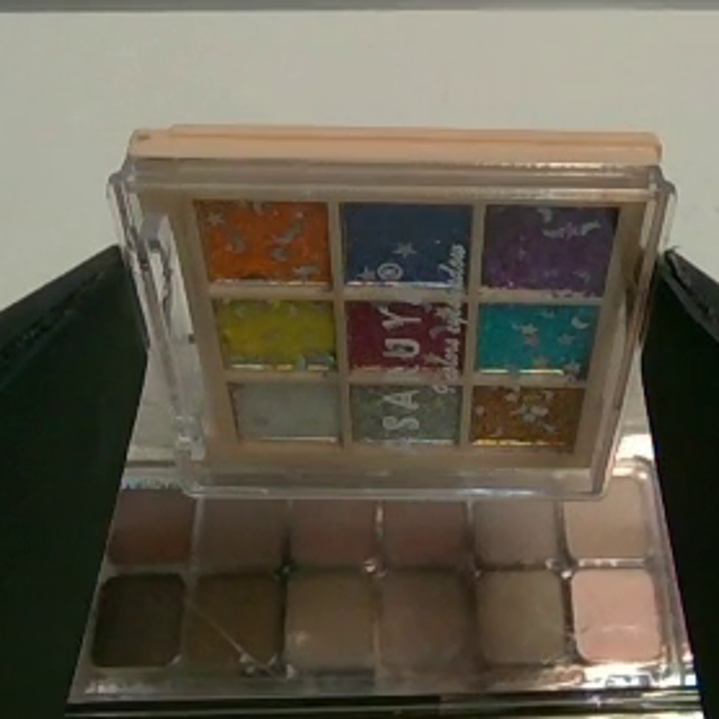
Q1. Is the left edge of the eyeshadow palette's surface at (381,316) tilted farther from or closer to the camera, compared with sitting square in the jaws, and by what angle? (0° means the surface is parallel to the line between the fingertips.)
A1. 0 deg

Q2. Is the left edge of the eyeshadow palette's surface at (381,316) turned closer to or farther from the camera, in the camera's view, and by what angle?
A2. 4 deg farther from the camera

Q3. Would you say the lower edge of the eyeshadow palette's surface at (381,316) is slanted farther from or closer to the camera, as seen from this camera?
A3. farther from the camera

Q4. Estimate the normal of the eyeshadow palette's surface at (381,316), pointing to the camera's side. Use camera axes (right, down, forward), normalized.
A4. [-0.06, 0.74, -0.67]

